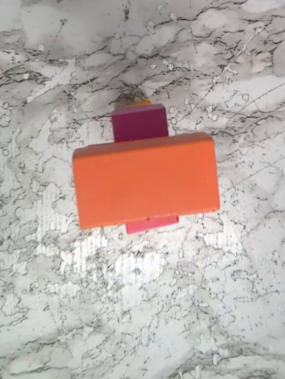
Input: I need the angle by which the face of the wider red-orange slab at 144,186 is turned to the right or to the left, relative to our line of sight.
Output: 6° right
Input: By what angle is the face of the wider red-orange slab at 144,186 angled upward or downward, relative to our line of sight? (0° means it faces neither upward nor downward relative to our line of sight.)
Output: 19° down
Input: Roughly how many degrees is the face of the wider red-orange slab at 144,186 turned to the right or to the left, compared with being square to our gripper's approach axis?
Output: 2° right
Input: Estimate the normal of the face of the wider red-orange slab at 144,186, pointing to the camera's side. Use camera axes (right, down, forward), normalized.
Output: [0.09, 0.33, -0.94]
